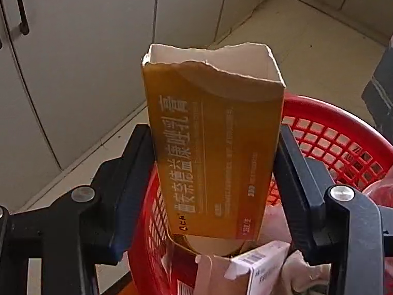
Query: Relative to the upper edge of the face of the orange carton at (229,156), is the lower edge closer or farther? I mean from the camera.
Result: farther
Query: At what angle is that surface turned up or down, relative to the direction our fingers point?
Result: 11 degrees down
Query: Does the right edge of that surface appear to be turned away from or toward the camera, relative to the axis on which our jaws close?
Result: toward
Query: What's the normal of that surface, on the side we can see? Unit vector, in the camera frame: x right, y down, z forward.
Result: (-0.17, 0.69, -0.70)
